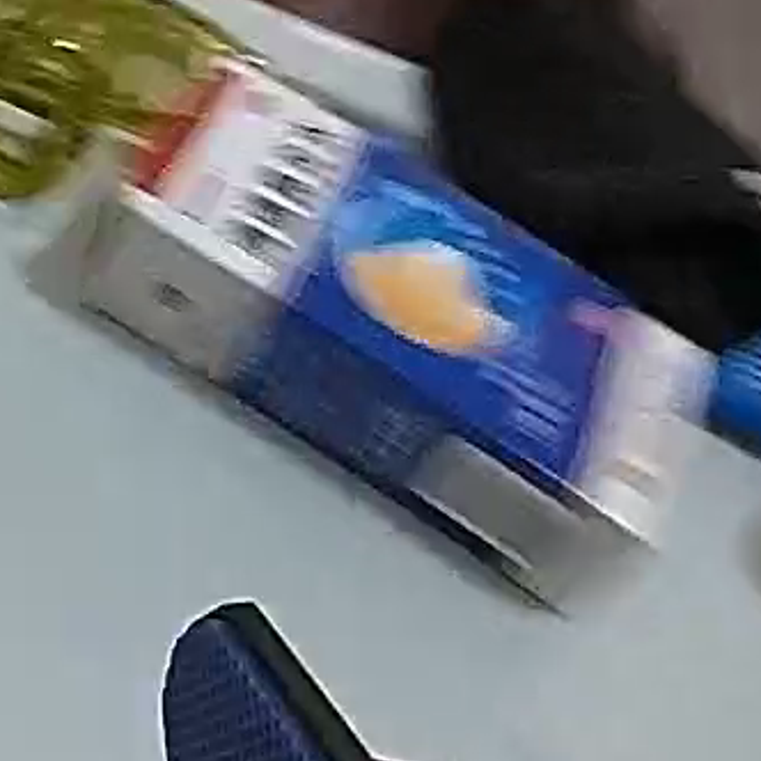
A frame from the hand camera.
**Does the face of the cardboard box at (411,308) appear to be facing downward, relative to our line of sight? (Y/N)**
N

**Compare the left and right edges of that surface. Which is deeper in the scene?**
the right edge

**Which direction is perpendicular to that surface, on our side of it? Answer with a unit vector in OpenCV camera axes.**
(0.41, -0.53, -0.74)

